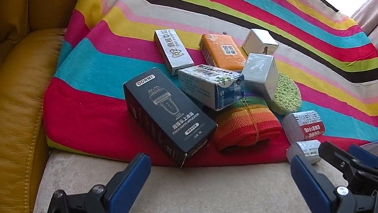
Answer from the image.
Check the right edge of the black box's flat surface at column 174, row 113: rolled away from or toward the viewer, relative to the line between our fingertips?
Away

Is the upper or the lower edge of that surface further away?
Upper

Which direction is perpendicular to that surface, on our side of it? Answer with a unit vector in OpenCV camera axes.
x=0.16, y=-0.55, z=-0.82

